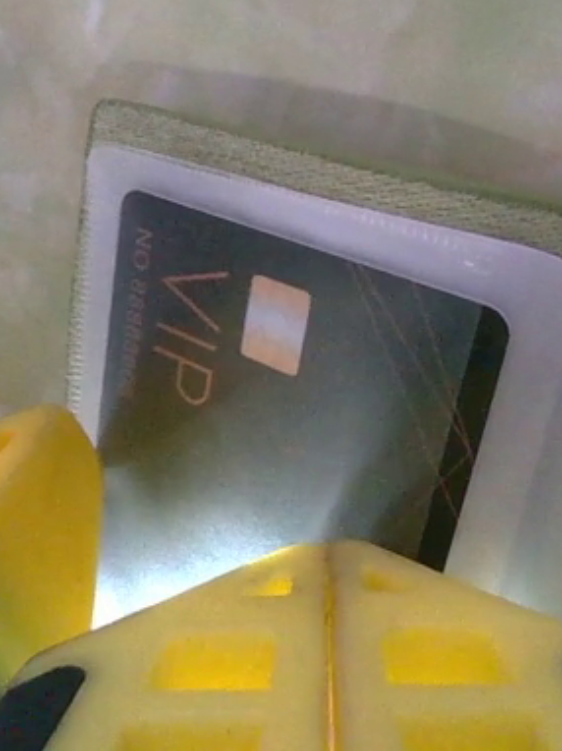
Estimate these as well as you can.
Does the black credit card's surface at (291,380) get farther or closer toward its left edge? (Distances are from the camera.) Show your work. Normal (right, down, forward): [-0.54, 0.27, -0.80]
Result: farther
